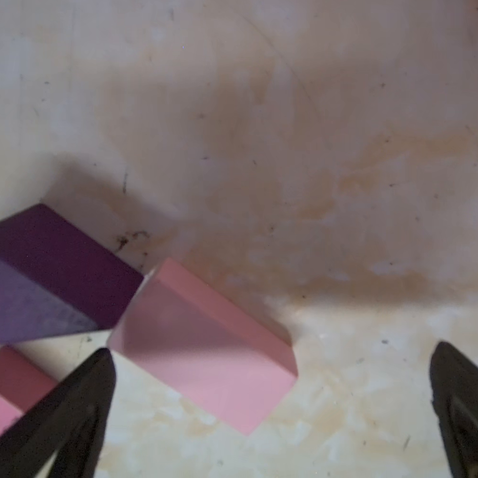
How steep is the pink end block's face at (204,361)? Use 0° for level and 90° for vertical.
4 degrees.
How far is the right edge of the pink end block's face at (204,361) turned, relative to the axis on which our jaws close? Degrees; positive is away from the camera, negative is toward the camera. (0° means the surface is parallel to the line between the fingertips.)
5
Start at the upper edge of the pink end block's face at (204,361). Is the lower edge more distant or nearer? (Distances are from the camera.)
More distant.
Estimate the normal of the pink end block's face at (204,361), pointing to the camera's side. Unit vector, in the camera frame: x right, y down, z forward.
(0.00, 0.39, -0.92)
